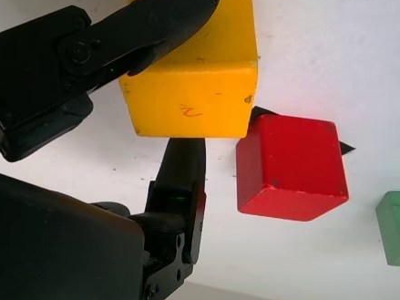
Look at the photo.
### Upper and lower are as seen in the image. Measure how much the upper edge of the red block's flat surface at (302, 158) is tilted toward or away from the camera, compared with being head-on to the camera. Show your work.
Normal (right, down, forward): [0.22, -0.42, -0.88]
Result: Away by 27 deg

